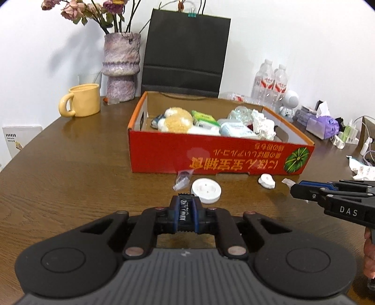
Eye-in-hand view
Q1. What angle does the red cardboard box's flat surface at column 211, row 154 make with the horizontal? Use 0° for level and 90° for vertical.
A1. 87 degrees

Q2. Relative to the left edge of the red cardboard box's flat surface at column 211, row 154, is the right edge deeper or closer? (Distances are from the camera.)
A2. deeper

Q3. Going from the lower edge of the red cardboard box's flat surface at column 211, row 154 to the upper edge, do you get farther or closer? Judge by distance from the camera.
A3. closer

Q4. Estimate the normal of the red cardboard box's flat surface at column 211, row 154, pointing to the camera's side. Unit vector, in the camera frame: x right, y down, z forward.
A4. x=0.11, y=0.58, z=-0.81

